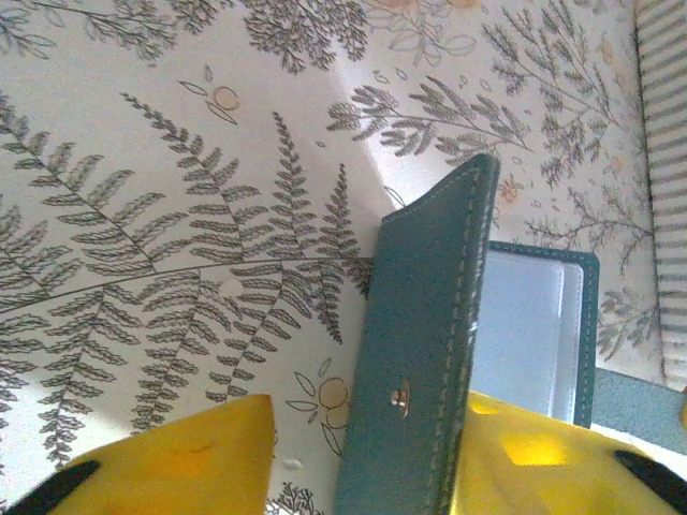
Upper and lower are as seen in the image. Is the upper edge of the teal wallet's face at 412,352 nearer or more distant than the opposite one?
More distant
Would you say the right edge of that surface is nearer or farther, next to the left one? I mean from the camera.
Nearer
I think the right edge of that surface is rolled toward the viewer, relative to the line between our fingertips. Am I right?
Yes
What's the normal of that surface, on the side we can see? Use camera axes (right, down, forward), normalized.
[-0.95, -0.21, -0.21]
